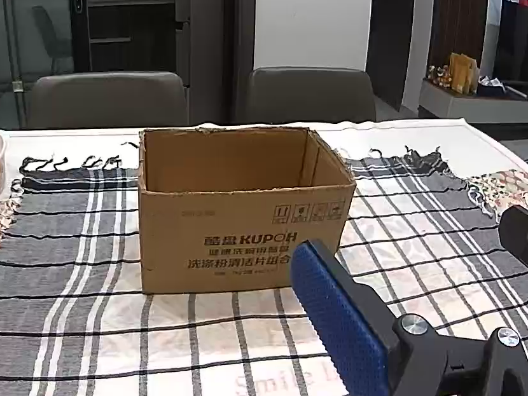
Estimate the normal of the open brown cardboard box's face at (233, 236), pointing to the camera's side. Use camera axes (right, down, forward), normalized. x=0.23, y=0.59, z=-0.78
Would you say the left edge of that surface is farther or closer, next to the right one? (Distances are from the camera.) Closer.
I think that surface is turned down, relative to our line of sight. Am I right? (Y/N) Y
